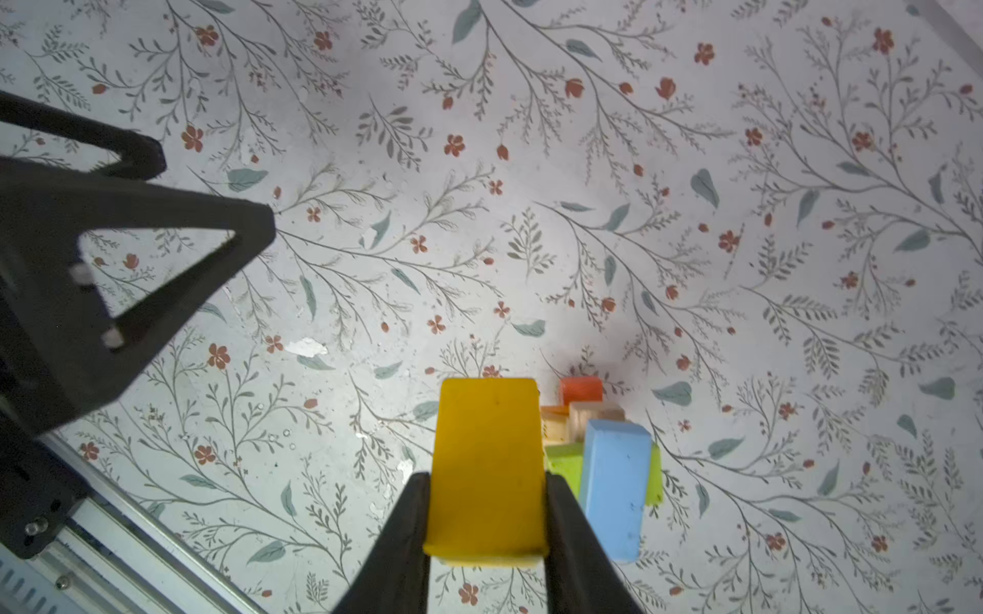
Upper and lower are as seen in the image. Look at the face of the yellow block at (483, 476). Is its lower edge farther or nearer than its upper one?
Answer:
nearer
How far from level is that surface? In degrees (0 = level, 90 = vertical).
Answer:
44 degrees
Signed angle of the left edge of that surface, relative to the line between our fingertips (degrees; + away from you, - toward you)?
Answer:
2
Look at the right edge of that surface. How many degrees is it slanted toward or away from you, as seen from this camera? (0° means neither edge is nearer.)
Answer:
toward me by 2 degrees
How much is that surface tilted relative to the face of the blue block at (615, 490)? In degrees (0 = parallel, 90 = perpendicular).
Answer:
44 degrees
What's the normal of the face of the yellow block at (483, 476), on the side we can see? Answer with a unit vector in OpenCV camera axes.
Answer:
(-0.02, -0.65, -0.76)
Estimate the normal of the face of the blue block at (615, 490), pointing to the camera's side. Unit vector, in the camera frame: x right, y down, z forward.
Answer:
(0.02, 0.06, -1.00)
